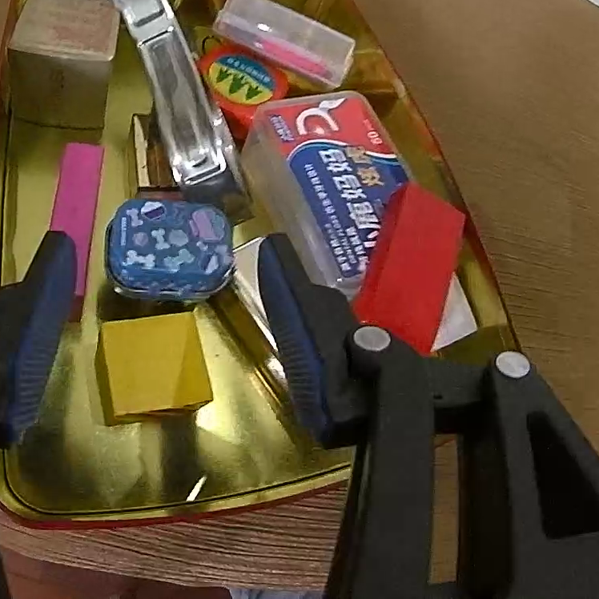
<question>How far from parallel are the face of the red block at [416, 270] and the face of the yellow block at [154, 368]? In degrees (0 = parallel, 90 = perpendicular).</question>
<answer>2 degrees</answer>
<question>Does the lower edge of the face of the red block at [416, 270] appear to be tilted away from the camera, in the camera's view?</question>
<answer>no</answer>
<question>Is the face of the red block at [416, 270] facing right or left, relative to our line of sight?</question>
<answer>right</answer>
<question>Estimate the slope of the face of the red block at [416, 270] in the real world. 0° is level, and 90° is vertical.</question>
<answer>2 degrees</answer>
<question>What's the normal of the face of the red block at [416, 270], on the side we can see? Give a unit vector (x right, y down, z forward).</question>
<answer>[0.31, -0.28, -0.91]</answer>
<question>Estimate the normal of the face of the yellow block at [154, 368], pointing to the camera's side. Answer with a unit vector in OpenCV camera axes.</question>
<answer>[0.33, -0.24, -0.91]</answer>
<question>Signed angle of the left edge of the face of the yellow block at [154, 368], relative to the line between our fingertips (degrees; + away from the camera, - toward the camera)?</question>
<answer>-5</answer>
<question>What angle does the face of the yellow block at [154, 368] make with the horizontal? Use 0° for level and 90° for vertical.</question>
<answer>4 degrees</answer>
